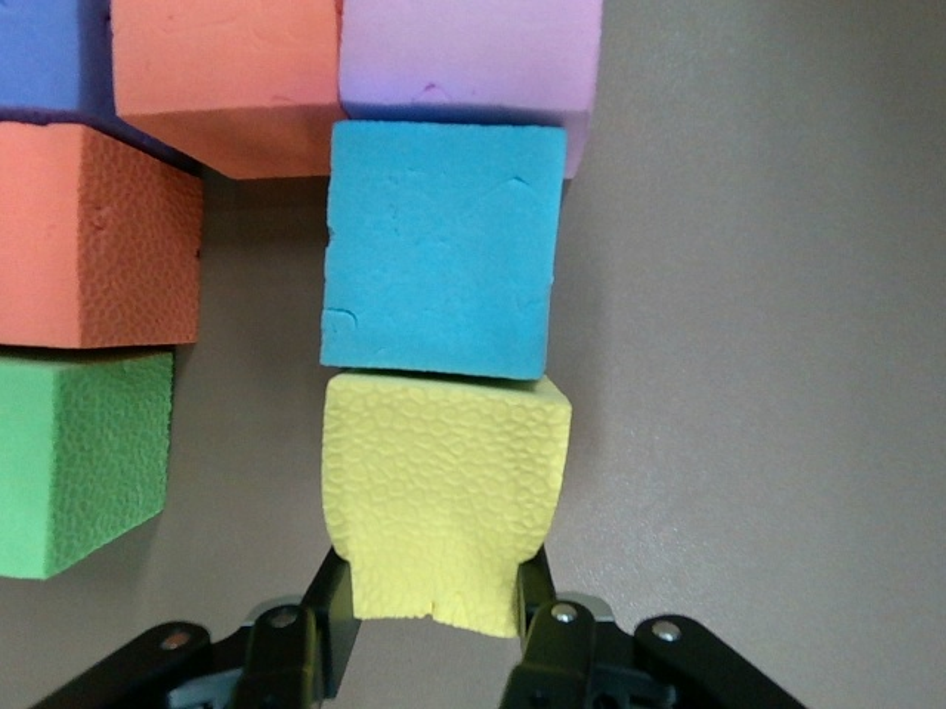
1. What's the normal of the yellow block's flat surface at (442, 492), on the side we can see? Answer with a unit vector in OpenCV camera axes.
[-0.07, 0.10, -0.99]
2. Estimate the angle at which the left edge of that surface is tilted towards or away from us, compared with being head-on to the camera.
7° away from us
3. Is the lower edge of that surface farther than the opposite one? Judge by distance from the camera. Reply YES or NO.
YES
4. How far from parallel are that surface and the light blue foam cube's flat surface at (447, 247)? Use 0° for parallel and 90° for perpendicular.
5°
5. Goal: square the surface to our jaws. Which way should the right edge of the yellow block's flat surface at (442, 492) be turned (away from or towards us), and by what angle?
turn it 4° away from us
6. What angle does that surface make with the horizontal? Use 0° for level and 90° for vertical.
5°
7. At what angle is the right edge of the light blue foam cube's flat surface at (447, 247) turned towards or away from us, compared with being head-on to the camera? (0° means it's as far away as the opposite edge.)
8° towards us
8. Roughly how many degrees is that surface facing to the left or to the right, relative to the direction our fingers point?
5° to the left
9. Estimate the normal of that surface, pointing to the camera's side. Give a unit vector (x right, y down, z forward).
[-0.09, 0.01, -1.00]
